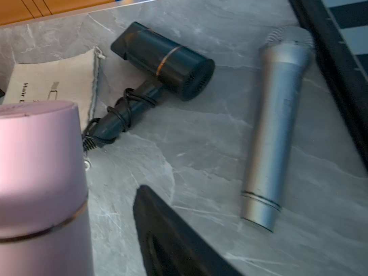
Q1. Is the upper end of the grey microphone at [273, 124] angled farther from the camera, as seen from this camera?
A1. yes

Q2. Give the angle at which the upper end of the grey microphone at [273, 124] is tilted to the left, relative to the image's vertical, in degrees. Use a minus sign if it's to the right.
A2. -9

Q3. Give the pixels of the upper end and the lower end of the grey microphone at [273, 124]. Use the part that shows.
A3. [289, 26] and [257, 224]

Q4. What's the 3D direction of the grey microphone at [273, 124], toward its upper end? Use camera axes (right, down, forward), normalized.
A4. [0.29, -0.91, 0.28]

